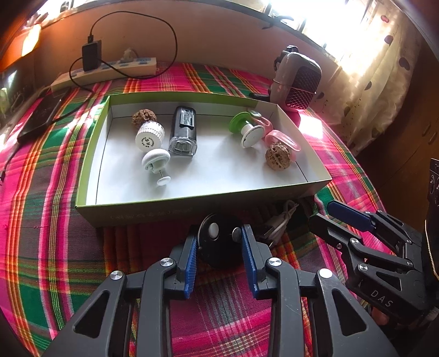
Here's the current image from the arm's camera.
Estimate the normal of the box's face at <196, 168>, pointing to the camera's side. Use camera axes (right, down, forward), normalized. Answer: [0.27, -0.58, -0.77]
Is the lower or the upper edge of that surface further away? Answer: The upper edge.
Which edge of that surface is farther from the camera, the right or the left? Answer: The right edge.
